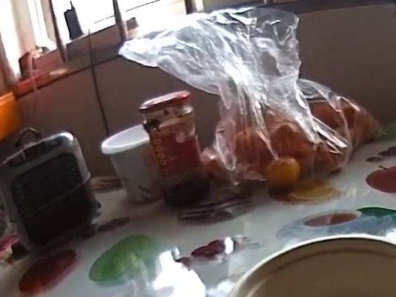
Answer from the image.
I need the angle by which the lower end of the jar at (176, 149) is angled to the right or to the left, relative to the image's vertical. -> 11 deg right.
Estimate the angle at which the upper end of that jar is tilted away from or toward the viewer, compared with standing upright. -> 0 deg.
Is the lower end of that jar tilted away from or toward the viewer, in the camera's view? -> Away.
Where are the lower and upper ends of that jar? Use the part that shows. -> (188, 204) and (166, 94)
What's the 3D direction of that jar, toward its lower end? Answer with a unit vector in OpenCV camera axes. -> [0.20, 0.95, 0.26]
